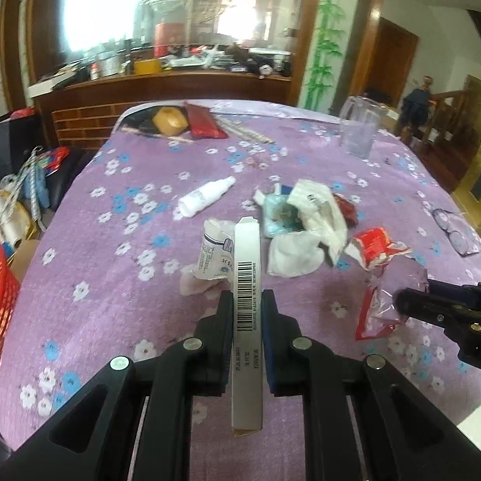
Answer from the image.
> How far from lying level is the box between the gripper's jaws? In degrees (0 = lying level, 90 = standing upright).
12°
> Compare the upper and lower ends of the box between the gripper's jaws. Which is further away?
upper
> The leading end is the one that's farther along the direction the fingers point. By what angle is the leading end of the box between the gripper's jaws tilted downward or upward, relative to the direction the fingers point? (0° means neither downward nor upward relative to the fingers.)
45° up
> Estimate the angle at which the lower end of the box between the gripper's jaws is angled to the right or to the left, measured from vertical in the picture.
1° right
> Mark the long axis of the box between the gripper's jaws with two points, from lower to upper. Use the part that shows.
x=248, y=435 and x=246, y=216
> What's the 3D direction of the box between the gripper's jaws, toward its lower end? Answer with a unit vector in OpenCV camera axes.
[-0.01, 0.88, -0.48]
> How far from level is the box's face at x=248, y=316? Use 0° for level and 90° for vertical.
17°
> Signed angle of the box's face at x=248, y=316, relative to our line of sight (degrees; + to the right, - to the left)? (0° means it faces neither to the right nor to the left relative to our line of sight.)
-5
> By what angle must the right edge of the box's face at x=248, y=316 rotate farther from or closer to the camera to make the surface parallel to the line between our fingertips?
turn it 6° farther from the camera
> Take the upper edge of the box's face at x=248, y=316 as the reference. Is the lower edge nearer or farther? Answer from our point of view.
nearer
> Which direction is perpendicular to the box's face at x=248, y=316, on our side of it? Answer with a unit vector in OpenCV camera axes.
[-0.11, -0.49, -0.87]
